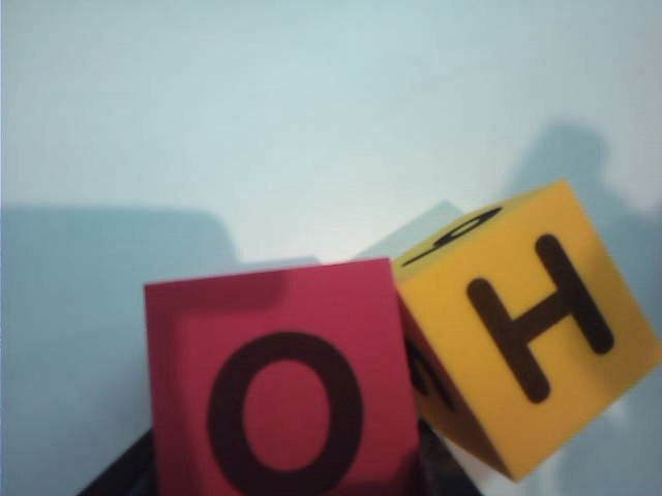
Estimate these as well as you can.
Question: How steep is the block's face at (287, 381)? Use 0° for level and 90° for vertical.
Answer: 5 deg

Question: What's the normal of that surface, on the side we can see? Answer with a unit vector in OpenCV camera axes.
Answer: [0.09, -0.14, -0.99]

